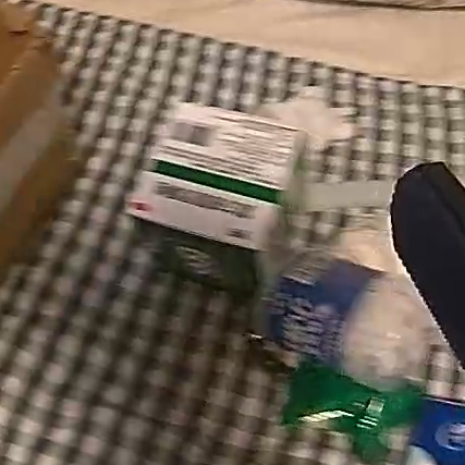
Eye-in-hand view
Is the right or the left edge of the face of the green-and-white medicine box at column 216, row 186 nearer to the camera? The right edge
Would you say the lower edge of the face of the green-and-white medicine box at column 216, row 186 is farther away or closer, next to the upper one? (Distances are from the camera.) Closer
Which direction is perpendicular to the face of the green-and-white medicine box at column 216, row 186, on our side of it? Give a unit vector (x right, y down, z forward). (-0.11, -0.39, -0.91)
